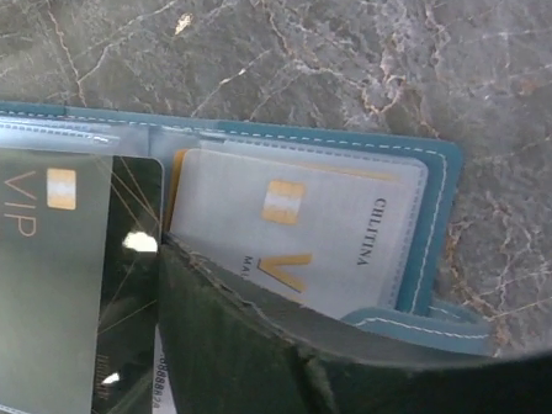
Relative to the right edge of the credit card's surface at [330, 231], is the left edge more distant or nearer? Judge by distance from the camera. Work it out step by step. Normal (right, down, forward): [0.33, 0.18, -0.93]
Result: Nearer.
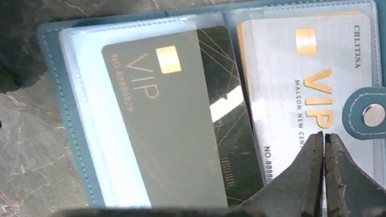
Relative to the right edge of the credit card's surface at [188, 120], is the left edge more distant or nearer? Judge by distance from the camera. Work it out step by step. Normal (right, down, forward): [-0.29, 0.30, -0.91]
Result: More distant.
